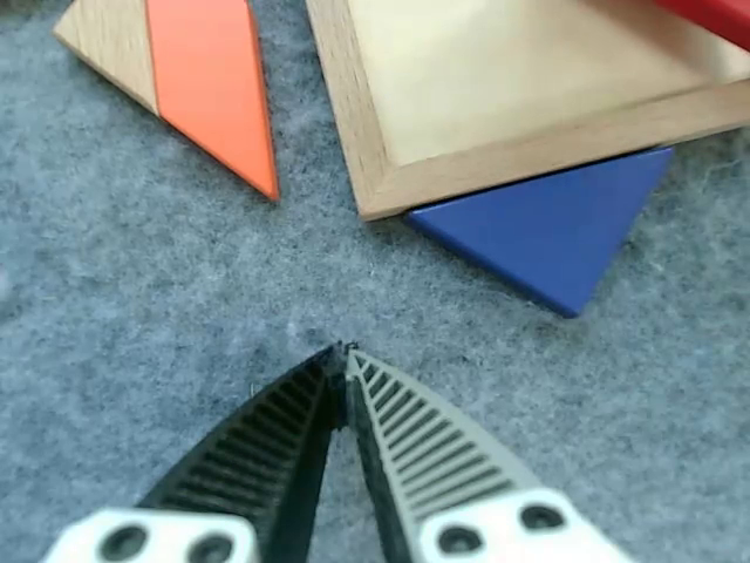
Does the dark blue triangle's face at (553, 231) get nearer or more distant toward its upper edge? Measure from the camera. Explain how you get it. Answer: Normal (right, down, forward): x=-0.03, y=-0.08, z=-1.00
Result: More distant.
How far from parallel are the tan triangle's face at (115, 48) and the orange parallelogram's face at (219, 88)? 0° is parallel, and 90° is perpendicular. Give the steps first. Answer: Normal (right, down, forward): x=-0.02, y=-0.03, z=-1.00
Other normal: x=-0.02, y=-0.03, z=-1.00
Result: 0 deg.
